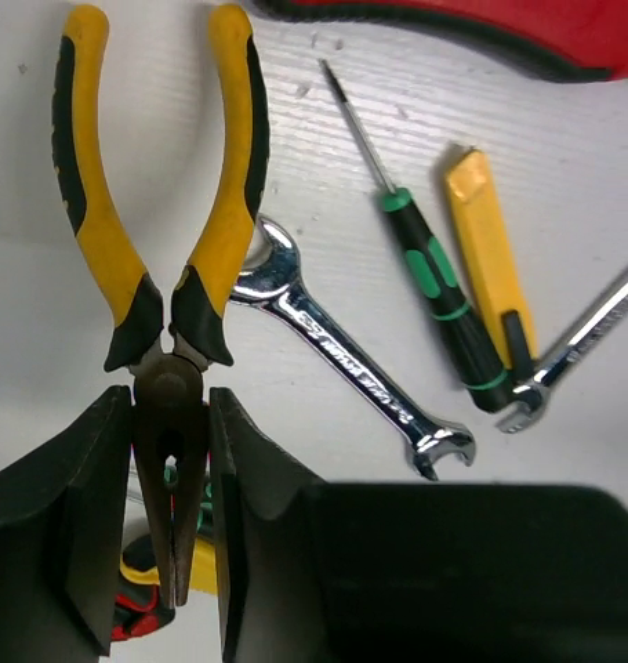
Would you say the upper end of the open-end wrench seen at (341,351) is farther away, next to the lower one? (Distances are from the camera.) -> no
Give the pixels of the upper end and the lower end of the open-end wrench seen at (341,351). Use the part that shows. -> (234,242) and (459,473)
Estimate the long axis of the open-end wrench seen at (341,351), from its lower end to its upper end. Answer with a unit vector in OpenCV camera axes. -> [-0.59, -0.61, -0.53]
